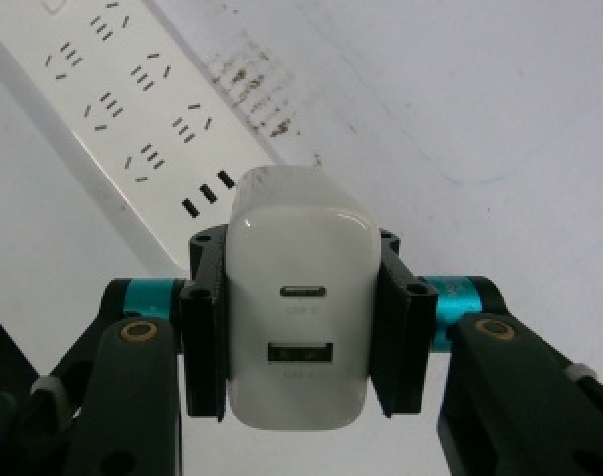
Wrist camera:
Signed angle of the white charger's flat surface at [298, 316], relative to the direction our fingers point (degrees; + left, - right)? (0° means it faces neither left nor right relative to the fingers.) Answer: 1
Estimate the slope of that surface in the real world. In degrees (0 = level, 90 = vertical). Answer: 17°
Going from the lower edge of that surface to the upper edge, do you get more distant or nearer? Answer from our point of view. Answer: Nearer
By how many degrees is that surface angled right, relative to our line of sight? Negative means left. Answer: 7
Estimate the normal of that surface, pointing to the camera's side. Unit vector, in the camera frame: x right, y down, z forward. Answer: (0.11, 0.28, -0.95)
